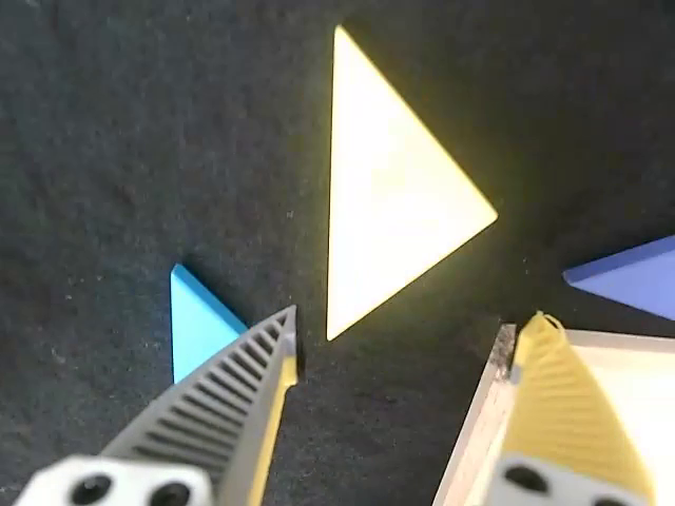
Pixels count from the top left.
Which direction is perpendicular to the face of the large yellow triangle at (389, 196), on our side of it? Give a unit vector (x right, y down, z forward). [0.00, 0.51, -0.86]
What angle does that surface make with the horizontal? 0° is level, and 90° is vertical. 1°
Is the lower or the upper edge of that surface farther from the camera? Lower
